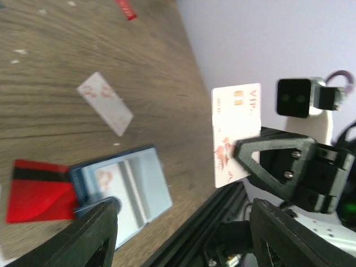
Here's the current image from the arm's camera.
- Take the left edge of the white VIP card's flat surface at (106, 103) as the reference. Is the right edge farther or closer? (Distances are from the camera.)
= farther
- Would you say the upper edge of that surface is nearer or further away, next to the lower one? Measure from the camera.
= further away
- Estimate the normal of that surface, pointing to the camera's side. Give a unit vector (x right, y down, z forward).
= [0.83, -0.31, -0.46]
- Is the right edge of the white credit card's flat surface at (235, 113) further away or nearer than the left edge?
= further away
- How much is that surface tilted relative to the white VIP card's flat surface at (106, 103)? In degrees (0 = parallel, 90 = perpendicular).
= 47 degrees
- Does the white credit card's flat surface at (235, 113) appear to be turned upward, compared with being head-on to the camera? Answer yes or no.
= no
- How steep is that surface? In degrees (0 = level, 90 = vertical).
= 46 degrees
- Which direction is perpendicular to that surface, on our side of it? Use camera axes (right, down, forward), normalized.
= [0.44, 0.24, -0.87]
